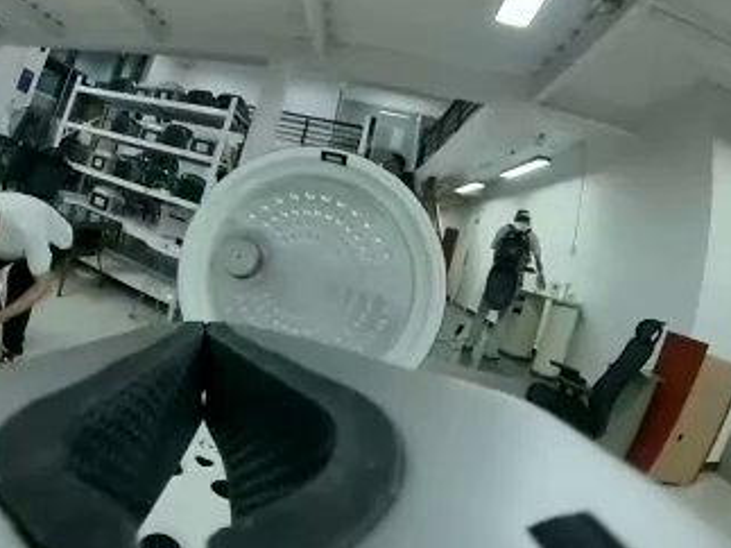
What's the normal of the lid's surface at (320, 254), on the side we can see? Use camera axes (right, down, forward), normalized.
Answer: [-0.01, 0.06, -1.00]
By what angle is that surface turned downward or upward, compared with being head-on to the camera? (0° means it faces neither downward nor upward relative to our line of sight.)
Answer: Down by 1°.
